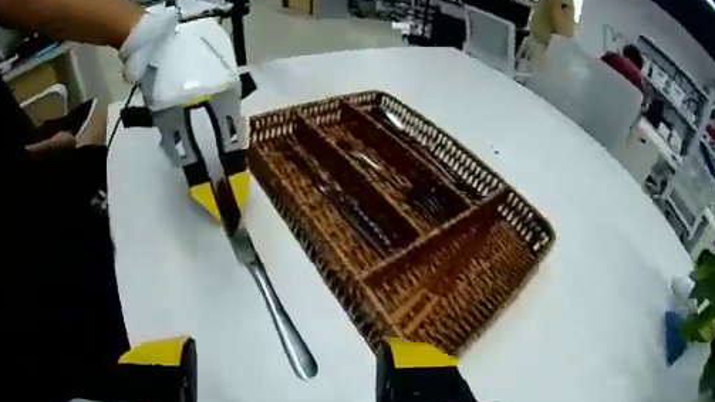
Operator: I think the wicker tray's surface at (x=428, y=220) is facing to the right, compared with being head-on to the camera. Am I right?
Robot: yep
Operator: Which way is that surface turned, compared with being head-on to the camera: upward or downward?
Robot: upward
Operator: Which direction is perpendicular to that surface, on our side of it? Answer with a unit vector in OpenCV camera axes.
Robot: (0.16, -0.69, -0.71)
